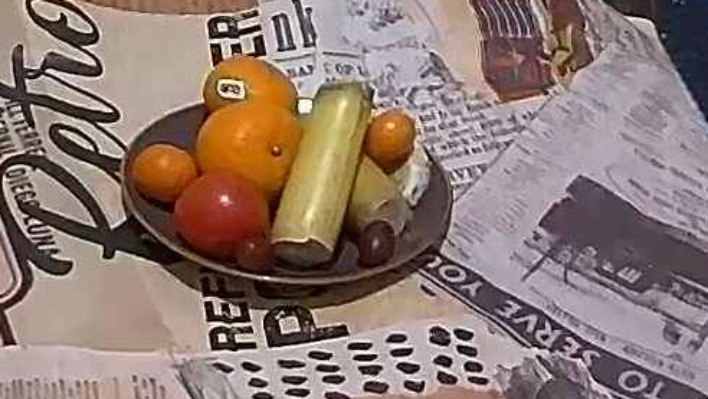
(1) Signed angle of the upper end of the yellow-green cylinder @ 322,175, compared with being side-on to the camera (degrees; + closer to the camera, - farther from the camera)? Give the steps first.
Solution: Ends: upper 348,78; lower 294,270
Axis, lower to upper (right, down, forward): [0.21, -0.91, 0.36]
Result: -23
